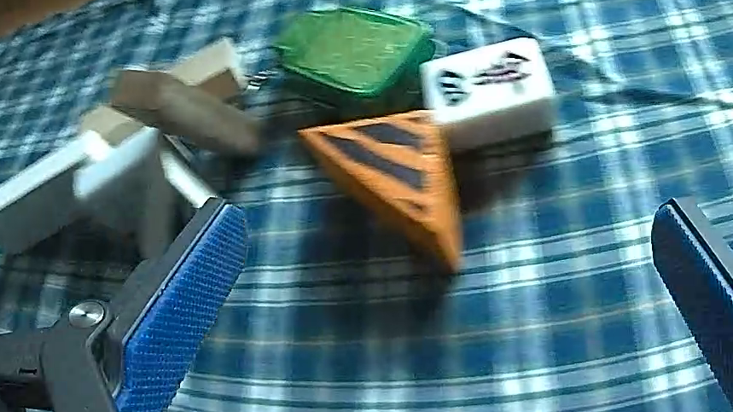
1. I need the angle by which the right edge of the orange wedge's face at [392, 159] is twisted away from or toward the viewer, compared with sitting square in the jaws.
Toward the viewer by 12 degrees.
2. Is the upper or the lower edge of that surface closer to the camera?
The lower edge.
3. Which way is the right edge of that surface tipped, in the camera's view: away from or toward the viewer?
Toward the viewer.
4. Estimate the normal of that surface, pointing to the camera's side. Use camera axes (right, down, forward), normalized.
(-0.32, -0.47, -0.82)
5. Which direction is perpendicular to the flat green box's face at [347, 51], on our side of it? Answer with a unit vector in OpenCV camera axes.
(-0.36, -0.45, -0.82)
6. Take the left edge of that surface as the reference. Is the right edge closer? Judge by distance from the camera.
Yes.
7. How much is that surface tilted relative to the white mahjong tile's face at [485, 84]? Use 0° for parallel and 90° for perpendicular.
1 degree.
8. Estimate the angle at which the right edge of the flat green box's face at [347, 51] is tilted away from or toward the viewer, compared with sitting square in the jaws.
Toward the viewer by 14 degrees.
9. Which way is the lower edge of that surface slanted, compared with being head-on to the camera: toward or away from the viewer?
Toward the viewer.
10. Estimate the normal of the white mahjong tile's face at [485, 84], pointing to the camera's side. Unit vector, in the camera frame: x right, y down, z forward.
(-0.33, -0.45, -0.83)
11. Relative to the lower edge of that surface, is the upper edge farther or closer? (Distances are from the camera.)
Farther.
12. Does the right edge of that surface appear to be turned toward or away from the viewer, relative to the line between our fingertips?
Toward the viewer.
